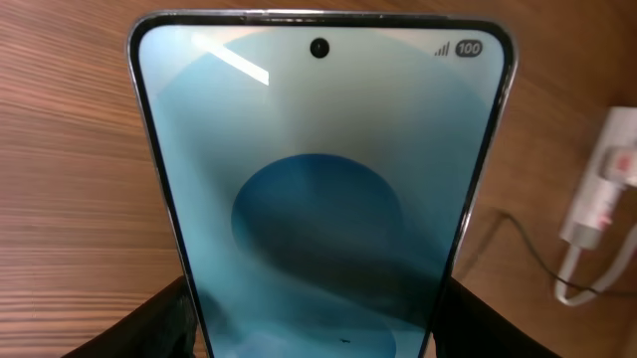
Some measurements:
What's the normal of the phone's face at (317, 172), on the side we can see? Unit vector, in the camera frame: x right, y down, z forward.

[-0.01, 0.42, -0.91]

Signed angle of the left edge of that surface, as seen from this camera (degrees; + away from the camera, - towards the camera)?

1

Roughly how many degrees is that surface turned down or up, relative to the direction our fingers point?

up by 1 degree

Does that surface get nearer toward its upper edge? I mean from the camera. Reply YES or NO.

YES

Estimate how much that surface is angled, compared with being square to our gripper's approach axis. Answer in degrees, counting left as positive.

0

